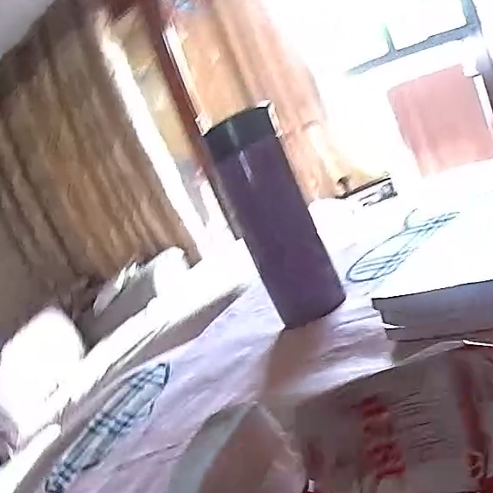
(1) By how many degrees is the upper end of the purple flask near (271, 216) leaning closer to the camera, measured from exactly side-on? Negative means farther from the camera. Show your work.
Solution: Ends: upper (229, 116); lower (318, 317)
Axis, lower to upper (right, down, forward): [-0.47, -0.88, -0.04]
Result: 1
